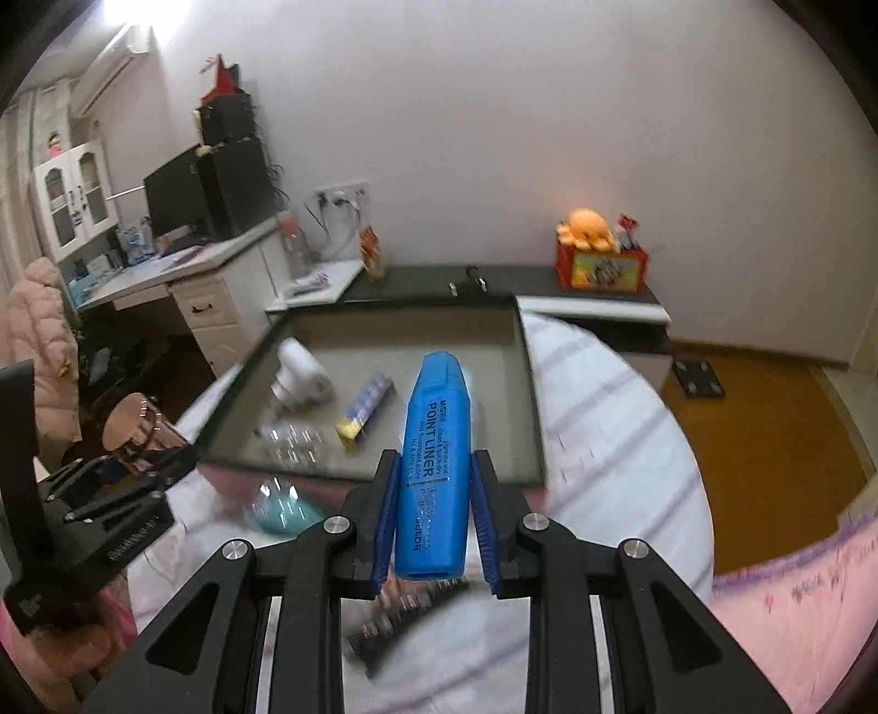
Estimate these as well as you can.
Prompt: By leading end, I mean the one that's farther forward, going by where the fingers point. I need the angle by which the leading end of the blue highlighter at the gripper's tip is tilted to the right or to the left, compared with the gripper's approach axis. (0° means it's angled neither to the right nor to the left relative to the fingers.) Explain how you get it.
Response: Ends: upper (445, 351); lower (428, 581)
Axis, lower to upper (right, down, forward): x=0.06, y=-0.67, z=0.74
Fingers: x=-0.02, y=-0.20, z=0.98
Result: 5 degrees right.

